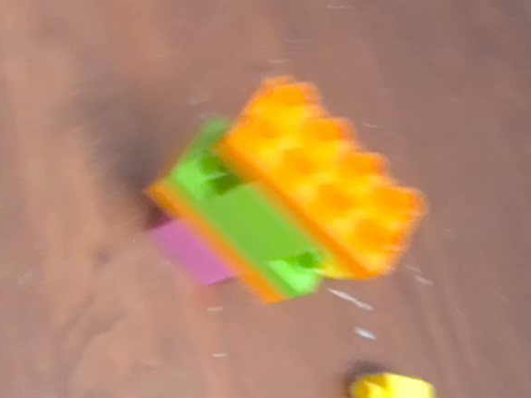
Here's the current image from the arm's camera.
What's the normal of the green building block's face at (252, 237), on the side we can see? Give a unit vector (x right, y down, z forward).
[-0.34, 0.66, -0.67]

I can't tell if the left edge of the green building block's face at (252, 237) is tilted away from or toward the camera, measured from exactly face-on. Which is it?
away

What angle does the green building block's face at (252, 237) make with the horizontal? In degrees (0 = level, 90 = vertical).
89 degrees

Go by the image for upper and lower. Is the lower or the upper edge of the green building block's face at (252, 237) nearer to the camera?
upper

